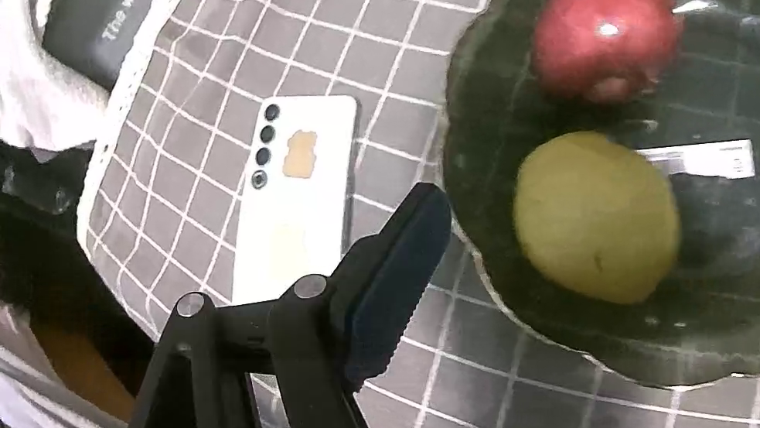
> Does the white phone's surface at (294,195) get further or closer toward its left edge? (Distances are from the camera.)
further
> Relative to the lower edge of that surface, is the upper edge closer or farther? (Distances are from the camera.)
farther
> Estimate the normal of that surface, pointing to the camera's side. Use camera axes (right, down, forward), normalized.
[-0.37, -0.22, -0.90]
